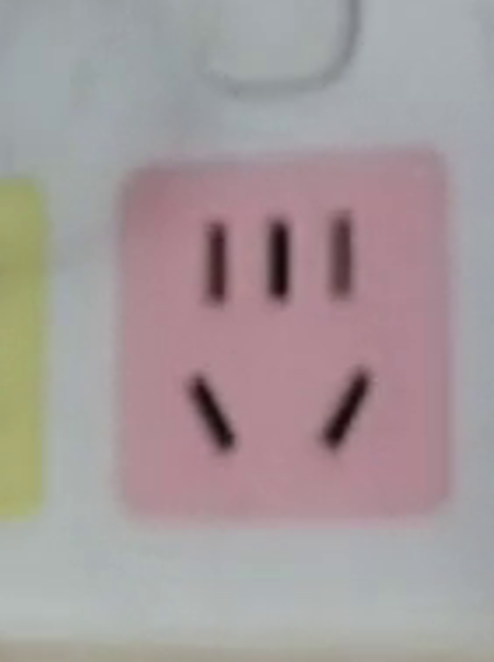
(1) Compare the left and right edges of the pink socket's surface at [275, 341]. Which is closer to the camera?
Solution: Right.
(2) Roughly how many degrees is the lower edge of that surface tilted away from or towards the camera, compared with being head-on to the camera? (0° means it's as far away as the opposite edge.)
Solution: 4° towards.
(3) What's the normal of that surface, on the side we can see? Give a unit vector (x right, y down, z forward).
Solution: x=-0.46, y=-0.07, z=-0.88
